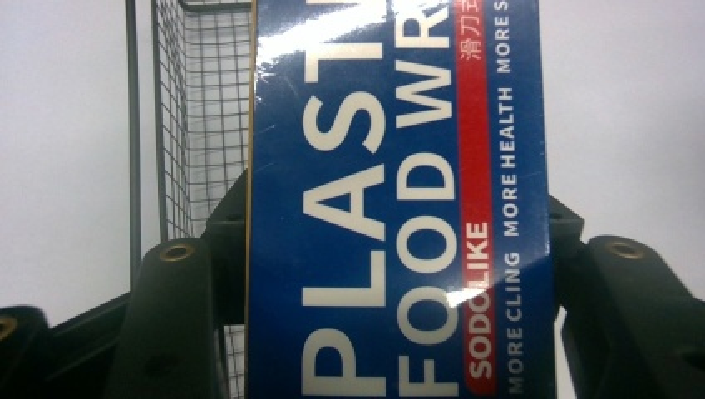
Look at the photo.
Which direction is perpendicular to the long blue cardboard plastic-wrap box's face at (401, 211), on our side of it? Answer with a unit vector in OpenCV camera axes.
(-0.03, -0.12, -0.99)
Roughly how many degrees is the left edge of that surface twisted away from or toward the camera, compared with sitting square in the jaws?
2° away from the camera
